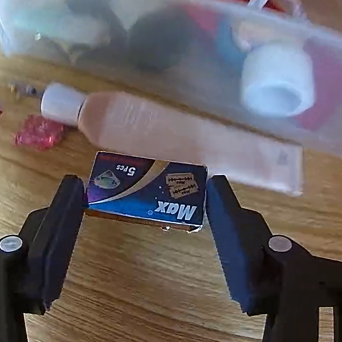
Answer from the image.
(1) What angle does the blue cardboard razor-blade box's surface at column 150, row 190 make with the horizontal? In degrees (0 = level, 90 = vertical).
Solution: 1°.
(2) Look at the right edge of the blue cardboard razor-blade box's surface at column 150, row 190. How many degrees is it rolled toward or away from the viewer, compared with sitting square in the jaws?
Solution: Toward by 5°.
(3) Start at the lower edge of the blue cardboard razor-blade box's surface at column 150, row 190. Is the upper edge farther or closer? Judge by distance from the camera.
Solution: Farther.
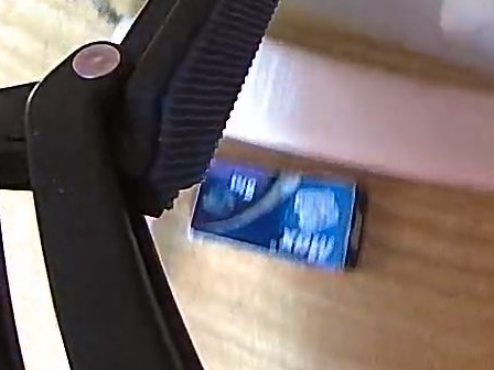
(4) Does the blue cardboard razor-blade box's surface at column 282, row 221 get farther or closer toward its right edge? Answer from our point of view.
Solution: Closer.
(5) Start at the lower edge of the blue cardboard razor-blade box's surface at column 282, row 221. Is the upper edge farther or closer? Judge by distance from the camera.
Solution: Farther.
